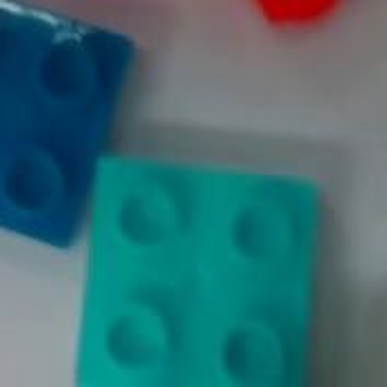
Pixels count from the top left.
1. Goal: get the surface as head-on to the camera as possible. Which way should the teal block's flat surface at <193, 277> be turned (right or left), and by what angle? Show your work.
Normal (right, down, forward): (0.06, 0.02, -1.00)
Result: Turn it left by 3°.
